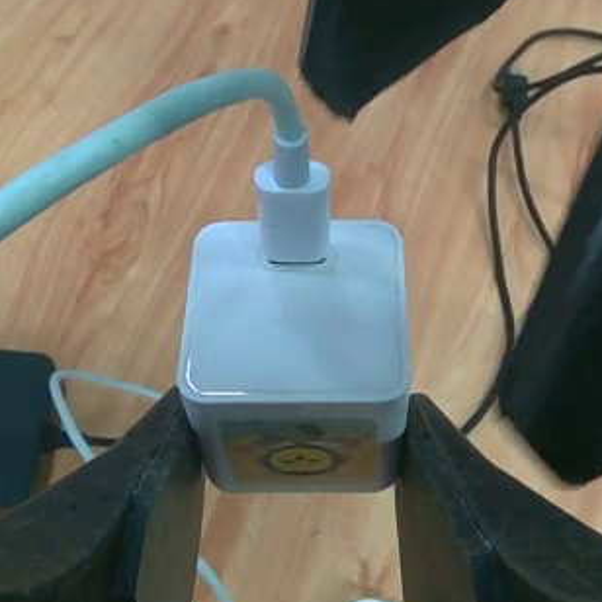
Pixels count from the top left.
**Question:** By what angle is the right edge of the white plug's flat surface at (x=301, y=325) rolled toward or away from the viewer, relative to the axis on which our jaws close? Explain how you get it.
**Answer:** Normal (right, down, forward): (-0.01, -0.56, -0.83)
Line between the fingertips: (1.00, 0.02, -0.02)
Result: 0°

